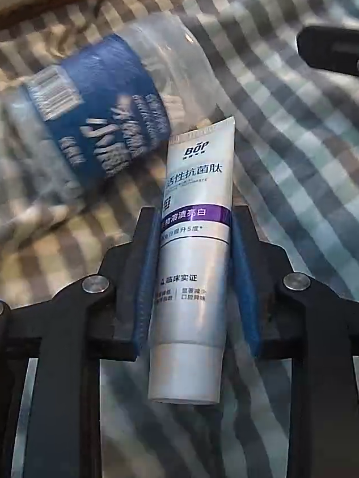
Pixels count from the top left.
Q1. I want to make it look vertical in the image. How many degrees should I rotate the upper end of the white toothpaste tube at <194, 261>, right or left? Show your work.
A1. Ends: upper <203, 115>; lower <184, 404>
Result: Turn it left by 4 degrees.

